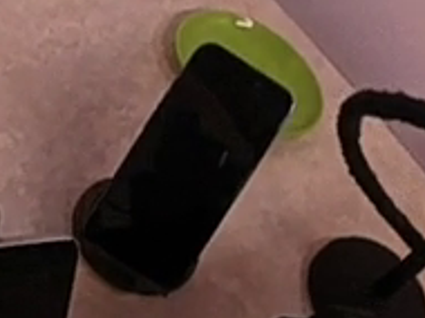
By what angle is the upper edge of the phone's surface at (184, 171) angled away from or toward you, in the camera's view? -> 3 deg toward
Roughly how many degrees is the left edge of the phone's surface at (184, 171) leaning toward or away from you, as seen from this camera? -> 3 deg away
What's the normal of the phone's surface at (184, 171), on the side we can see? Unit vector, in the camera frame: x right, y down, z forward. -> [-0.01, 0.04, -1.00]
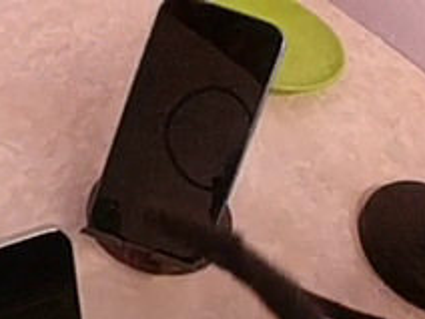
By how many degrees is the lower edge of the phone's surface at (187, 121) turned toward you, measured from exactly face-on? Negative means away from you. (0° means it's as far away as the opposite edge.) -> 0
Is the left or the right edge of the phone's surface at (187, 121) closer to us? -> right
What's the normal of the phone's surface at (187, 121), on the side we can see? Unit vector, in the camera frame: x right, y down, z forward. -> [-0.13, 0.05, -0.99]
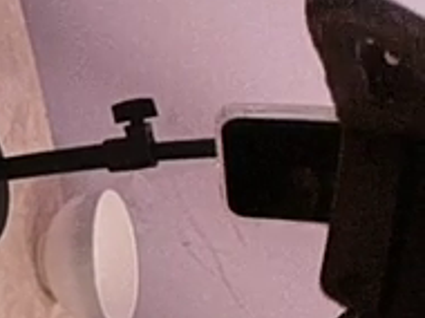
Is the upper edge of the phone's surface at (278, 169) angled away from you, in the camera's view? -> no
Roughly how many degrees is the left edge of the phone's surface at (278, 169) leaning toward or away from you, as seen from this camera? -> 4 deg toward
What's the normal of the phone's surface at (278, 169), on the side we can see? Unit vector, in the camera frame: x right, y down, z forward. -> [0.00, 0.59, -0.81]
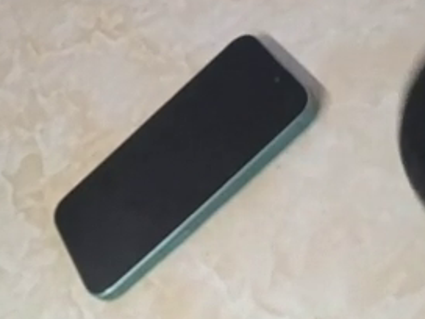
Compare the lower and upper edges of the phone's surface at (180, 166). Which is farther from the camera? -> upper
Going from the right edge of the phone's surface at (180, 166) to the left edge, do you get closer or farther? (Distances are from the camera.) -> farther
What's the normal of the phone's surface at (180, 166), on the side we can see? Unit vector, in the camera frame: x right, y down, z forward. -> [-0.50, -0.43, -0.75]
